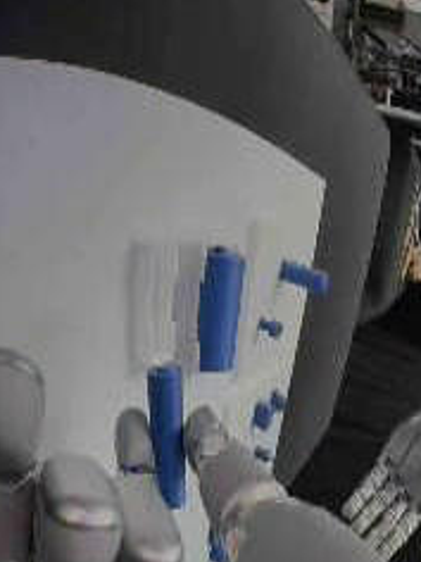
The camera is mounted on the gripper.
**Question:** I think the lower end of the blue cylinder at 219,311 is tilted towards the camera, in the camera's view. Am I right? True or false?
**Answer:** False.

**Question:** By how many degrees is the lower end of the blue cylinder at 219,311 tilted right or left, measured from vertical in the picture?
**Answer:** Left by 5 deg.

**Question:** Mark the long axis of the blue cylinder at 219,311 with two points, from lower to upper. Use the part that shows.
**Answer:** 214,371 and 224,250

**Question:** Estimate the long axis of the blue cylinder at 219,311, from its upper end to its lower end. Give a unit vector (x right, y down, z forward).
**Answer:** x=-0.09, y=0.99, z=0.10

